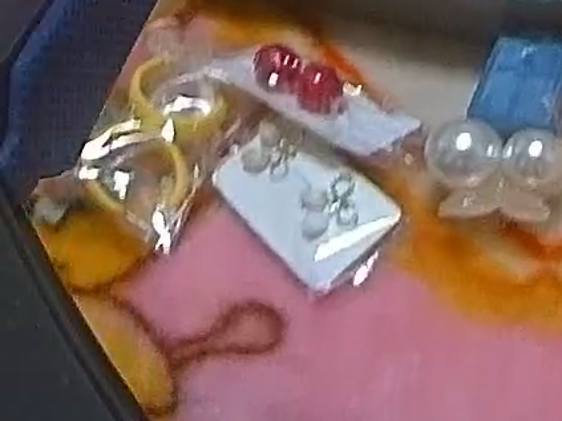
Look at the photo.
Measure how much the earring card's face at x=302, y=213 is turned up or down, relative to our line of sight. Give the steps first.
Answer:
Normal (right, down, forward): (-0.46, -0.32, -0.83)
Result: up by 20 degrees
